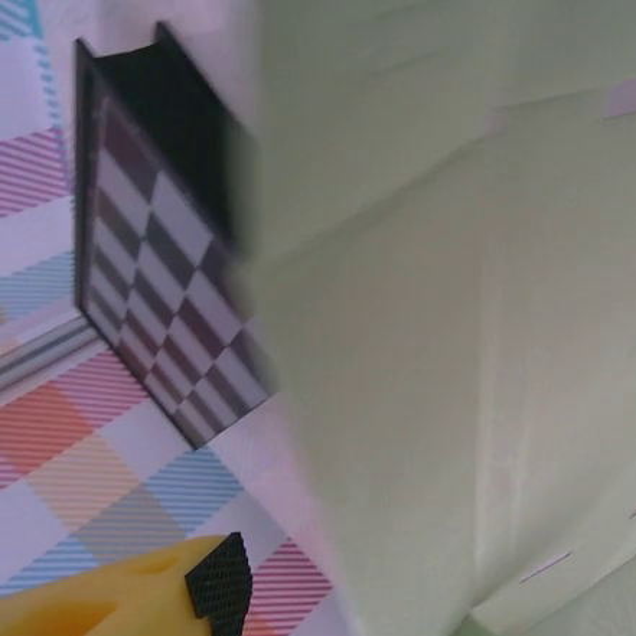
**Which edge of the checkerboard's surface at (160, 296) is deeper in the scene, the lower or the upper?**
lower

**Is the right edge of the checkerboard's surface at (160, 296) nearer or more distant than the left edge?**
nearer

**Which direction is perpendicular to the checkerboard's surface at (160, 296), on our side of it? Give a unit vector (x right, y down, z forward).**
[-0.72, 0.51, -0.46]

